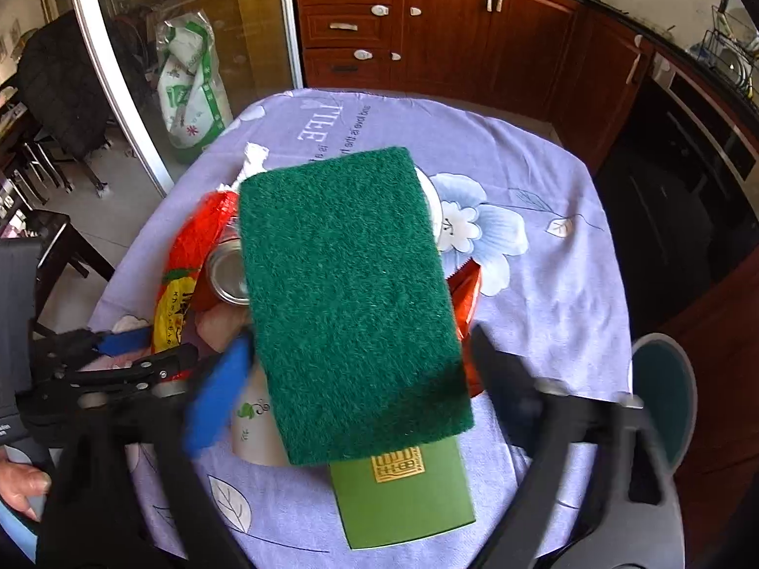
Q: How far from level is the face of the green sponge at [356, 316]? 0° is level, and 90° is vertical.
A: 23°
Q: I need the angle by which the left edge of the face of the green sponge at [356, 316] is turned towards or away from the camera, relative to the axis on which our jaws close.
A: 1° away from the camera
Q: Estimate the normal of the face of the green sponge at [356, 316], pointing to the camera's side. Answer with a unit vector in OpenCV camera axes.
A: [0.05, -0.08, -1.00]
